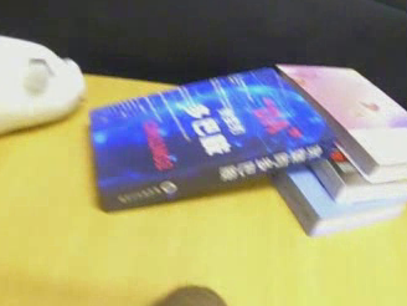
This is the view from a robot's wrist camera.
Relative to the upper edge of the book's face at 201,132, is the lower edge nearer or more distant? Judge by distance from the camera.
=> Nearer.
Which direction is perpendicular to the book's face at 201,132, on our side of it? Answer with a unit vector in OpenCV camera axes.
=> x=-0.12, y=-0.74, z=-0.67
